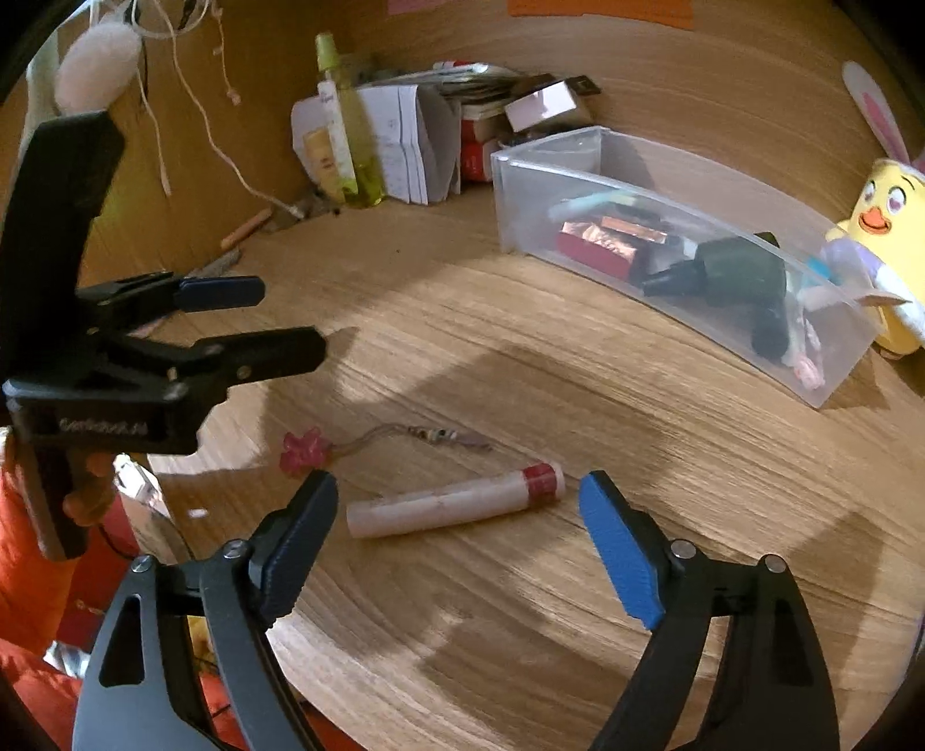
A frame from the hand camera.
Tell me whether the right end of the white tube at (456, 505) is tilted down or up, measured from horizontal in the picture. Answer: up
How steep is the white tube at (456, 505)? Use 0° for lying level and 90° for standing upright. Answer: 1 degree
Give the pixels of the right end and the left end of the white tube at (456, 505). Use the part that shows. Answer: (564, 479) and (347, 523)
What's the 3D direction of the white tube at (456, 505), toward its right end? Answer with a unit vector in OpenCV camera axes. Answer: x=0.98, y=-0.20, z=0.04
